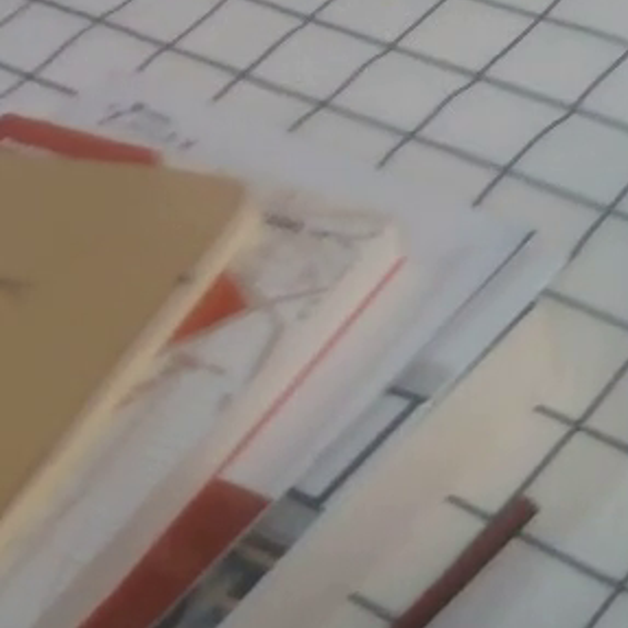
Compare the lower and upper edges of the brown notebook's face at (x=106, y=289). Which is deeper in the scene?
The upper edge
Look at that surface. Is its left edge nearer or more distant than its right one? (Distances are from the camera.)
More distant
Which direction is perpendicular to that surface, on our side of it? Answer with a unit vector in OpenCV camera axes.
x=-0.36, y=-0.67, z=-0.65
